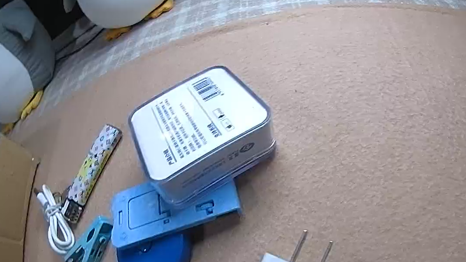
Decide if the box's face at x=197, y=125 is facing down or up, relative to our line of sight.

Up.

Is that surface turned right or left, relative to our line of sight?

Left.

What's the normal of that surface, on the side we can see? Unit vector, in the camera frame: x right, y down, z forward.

(-0.22, -0.67, -0.71)

